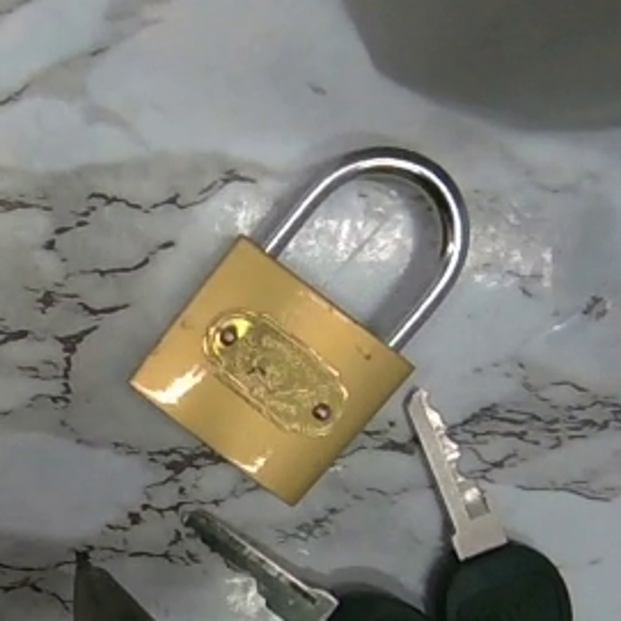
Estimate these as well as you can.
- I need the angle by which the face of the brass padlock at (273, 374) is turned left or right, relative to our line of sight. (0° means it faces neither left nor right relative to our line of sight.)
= 6 degrees right
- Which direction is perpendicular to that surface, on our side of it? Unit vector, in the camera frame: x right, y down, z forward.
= x=0.15, y=0.03, z=-0.99
